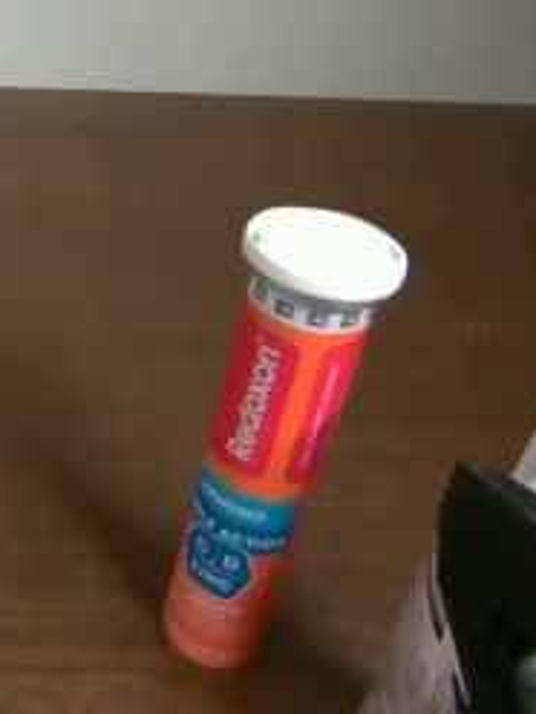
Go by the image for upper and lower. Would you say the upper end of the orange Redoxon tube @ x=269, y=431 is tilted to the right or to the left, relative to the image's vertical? To the right.
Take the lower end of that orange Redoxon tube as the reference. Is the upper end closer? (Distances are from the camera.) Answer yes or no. Yes.
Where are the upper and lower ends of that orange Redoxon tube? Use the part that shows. x=329, y=210 and x=203, y=665
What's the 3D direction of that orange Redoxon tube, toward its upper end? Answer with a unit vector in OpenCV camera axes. [0.20, -0.75, -0.63]
